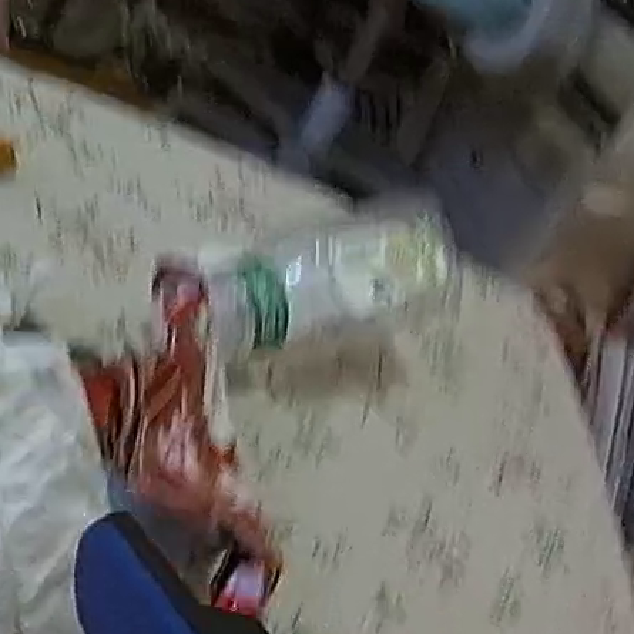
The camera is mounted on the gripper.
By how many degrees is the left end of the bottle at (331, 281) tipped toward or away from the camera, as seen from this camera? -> Toward by 36 degrees.
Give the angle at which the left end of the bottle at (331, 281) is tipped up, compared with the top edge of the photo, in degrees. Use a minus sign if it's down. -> -16
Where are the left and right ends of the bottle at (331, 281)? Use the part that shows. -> (206, 316) and (454, 243)
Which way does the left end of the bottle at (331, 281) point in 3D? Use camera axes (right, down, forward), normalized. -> x=-0.81, y=0.22, z=-0.55
